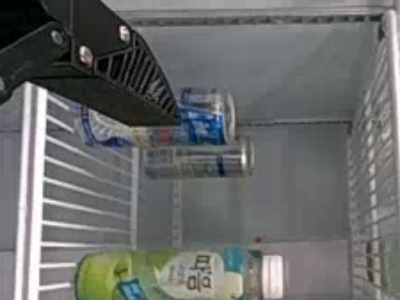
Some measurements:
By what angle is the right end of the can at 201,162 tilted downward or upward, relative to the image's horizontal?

3° up

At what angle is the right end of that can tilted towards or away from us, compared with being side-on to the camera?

16° towards

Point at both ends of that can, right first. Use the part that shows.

254,159 and 144,165

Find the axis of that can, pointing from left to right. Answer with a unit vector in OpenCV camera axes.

[0.96, -0.07, -0.26]

